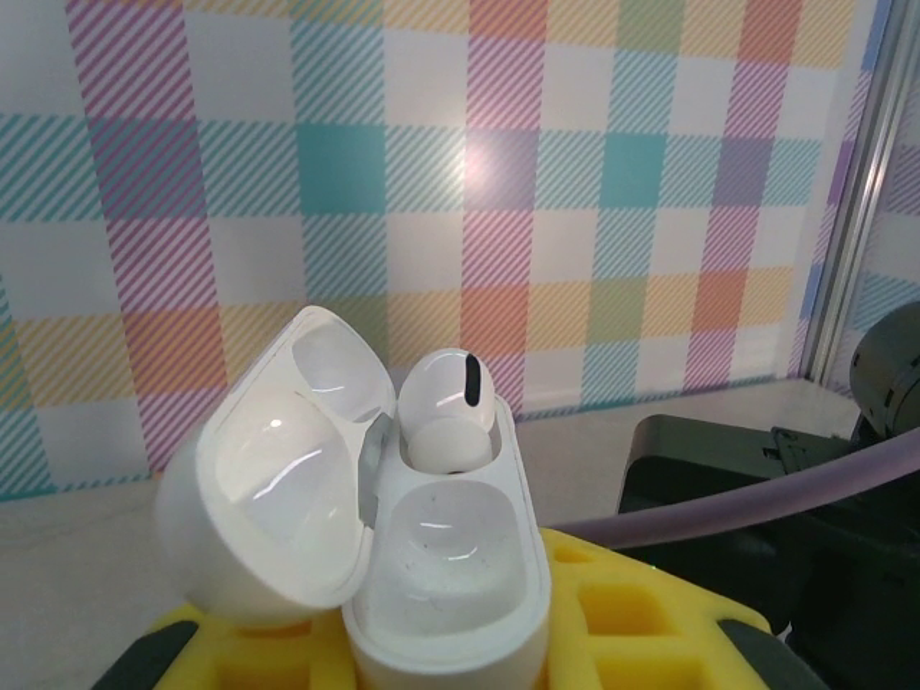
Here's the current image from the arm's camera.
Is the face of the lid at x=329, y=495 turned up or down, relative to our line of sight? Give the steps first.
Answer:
Normal (right, down, forward): x=0.72, y=-0.64, z=-0.28
Result: up
